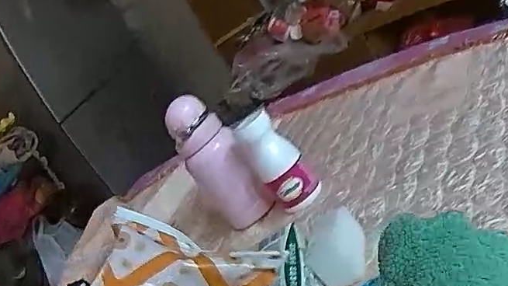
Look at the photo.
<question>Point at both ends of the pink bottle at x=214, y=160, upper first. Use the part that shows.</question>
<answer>x=179, y=96 and x=251, y=224</answer>
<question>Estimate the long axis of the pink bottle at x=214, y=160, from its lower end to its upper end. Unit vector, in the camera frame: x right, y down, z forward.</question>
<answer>[-0.48, -0.86, -0.18]</answer>
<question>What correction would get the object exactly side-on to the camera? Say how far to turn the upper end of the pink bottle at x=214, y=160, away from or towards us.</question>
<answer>Turn it away from us by 10°</answer>
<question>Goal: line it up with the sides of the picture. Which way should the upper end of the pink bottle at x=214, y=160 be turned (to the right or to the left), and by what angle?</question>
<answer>Turn it to the right by 29°</answer>
